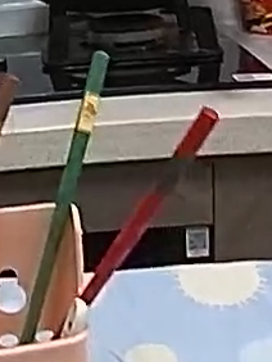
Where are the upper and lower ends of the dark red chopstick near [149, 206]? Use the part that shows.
[213, 109] and [83, 302]

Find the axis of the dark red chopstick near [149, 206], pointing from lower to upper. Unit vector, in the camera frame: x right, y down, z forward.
[0.49, -0.75, -0.43]

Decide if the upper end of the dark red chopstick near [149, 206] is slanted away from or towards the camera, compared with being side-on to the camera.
towards

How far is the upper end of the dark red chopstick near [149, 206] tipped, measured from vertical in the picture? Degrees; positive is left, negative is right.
-34

